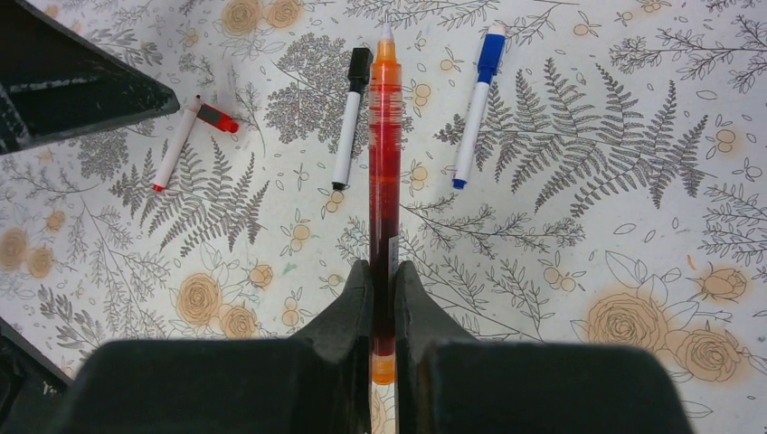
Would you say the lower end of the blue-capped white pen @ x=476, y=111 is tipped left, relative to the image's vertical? Yep.
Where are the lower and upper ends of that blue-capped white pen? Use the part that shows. x=456, y=188 and x=499, y=25
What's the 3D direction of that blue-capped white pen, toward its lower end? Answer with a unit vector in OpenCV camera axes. (-0.26, 0.96, -0.07)
